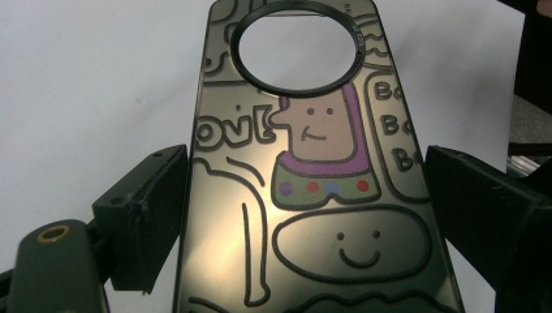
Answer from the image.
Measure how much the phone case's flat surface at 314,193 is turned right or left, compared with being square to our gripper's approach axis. 0 deg
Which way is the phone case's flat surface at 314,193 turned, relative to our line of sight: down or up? up
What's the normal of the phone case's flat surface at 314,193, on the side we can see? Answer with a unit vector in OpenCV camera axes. x=0.00, y=-0.45, z=-0.89
